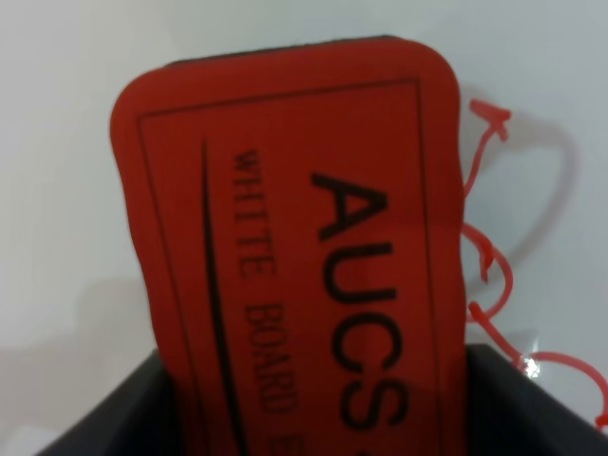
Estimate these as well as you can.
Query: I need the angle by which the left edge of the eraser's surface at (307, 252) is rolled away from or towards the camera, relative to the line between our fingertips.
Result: away from the camera by 1°
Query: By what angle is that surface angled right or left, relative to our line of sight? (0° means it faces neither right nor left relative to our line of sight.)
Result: right by 1°
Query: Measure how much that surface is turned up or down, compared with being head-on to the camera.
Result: down by 17°
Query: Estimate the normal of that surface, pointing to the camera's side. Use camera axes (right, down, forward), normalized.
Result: [0.02, 0.25, -0.97]
